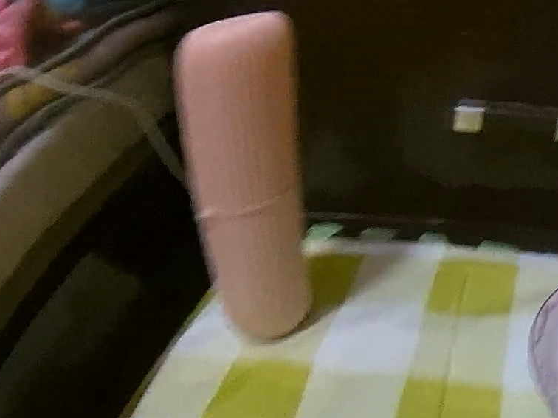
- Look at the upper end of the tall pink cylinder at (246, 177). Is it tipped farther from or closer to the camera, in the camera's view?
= closer
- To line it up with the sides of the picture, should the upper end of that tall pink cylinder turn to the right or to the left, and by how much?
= turn it right by 5 degrees
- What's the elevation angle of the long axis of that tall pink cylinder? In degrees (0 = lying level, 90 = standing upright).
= 89 degrees
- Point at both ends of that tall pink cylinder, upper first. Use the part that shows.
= (241, 15) and (271, 340)
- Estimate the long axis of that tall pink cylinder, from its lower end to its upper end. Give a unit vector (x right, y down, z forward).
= x=-0.13, y=-0.89, z=-0.43
